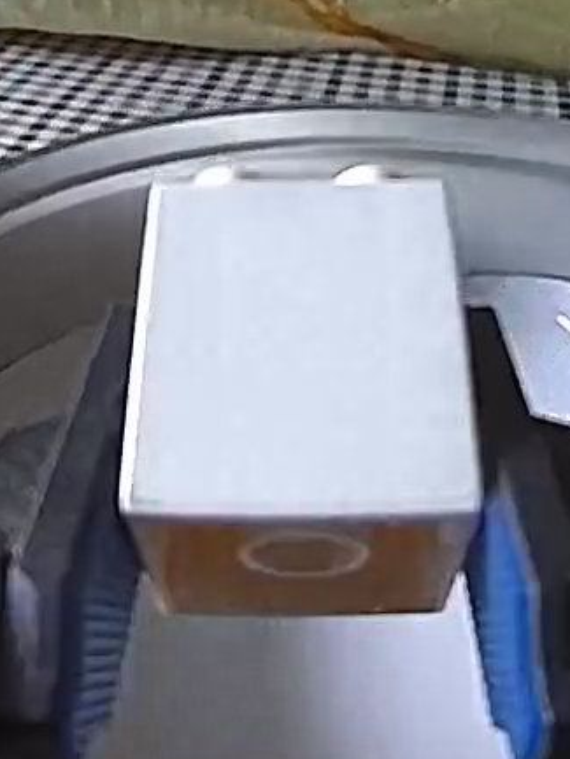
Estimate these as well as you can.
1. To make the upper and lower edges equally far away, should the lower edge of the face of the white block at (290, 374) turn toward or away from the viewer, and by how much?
Turn it 29 degrees away from the viewer.
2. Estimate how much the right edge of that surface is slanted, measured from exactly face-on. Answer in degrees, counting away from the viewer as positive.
-2
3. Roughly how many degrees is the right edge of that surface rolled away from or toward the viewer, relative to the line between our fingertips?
2 degrees toward.
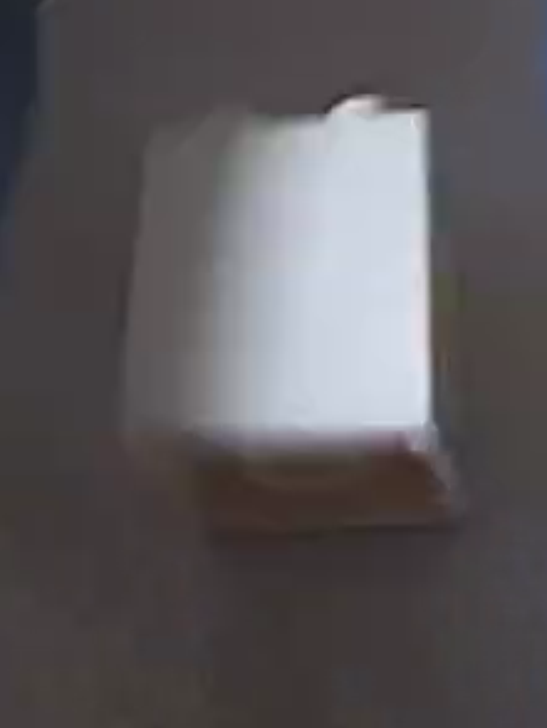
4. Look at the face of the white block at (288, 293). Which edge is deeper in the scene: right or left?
Left.
